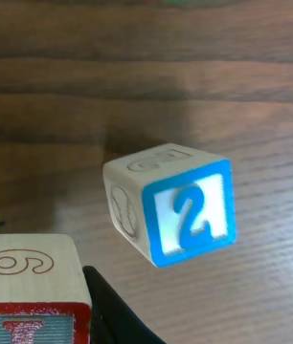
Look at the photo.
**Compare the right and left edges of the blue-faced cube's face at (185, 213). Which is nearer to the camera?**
left

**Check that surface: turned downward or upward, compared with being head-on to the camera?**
down

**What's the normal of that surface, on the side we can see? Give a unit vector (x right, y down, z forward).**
x=0.48, y=0.22, z=-0.85

